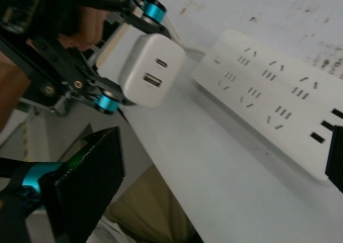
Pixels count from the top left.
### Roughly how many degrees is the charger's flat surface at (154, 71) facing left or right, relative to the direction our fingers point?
Right by 20°.

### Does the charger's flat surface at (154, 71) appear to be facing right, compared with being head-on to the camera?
Yes.

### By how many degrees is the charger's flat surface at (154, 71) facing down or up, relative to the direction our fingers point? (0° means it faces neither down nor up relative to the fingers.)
Down by 1°.

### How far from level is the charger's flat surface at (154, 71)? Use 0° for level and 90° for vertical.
67°.

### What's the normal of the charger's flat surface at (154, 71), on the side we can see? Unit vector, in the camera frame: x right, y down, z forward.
x=0.23, y=0.31, z=-0.92

